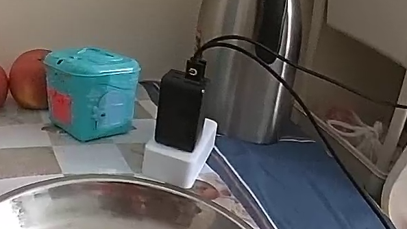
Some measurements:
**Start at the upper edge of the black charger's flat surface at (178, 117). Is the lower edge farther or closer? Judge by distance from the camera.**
Farther.

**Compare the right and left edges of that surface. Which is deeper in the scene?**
Left.

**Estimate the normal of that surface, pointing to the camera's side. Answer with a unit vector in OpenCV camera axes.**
x=-0.20, y=0.34, z=-0.92

